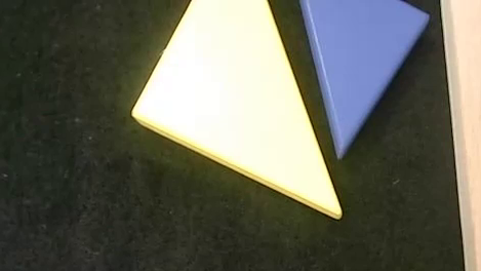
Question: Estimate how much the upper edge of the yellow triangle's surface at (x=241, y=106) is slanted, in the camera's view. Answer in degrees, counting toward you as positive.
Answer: -25

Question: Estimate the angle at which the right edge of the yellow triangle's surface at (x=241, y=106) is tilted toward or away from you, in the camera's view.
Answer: toward by 8 degrees

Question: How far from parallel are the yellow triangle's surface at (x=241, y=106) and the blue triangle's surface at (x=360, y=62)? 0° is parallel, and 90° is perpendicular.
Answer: 1 degree

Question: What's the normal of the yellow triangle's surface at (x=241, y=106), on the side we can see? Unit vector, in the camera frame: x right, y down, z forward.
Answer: x=-0.13, y=-0.36, z=-0.92

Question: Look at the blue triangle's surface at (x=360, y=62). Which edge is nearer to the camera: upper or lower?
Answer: lower

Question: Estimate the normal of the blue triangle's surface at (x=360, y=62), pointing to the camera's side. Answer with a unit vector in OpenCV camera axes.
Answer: x=-0.15, y=-0.36, z=-0.92

